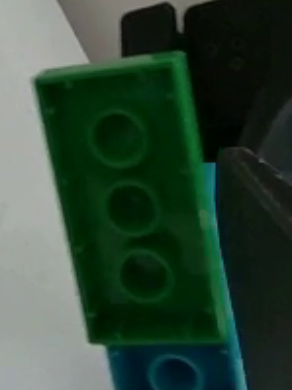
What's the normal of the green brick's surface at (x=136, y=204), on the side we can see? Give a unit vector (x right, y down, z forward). (-0.19, 0.40, -0.90)
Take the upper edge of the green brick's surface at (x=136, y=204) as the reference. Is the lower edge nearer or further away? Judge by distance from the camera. Further away
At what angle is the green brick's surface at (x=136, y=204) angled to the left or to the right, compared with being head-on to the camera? To the left by 13°
